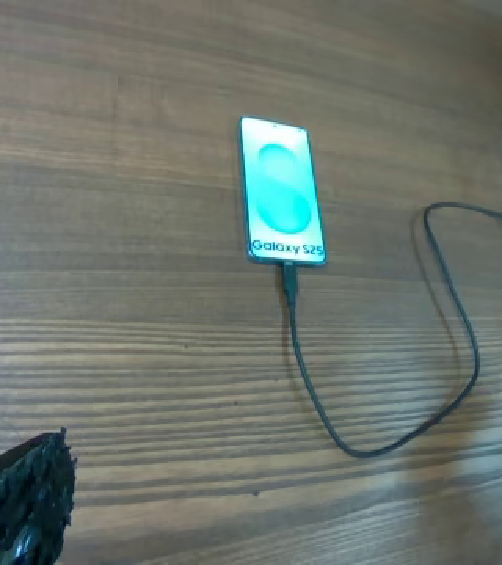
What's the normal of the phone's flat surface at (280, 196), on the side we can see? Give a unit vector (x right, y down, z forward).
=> x=0.32, y=-0.40, z=-0.86
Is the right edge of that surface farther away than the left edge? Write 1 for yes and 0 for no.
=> 1
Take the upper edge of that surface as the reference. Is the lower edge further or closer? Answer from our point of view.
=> closer
